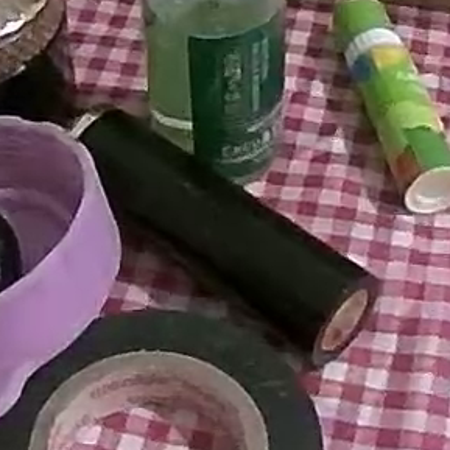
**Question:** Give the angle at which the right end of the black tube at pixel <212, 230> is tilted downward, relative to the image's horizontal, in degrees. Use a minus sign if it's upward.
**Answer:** 39

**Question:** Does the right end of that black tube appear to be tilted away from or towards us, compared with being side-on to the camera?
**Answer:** Towards

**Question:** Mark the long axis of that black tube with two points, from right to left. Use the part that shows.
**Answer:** <351, 340> and <74, 118>

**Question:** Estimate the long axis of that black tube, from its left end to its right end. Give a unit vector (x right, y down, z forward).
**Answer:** [0.70, 0.55, -0.45]

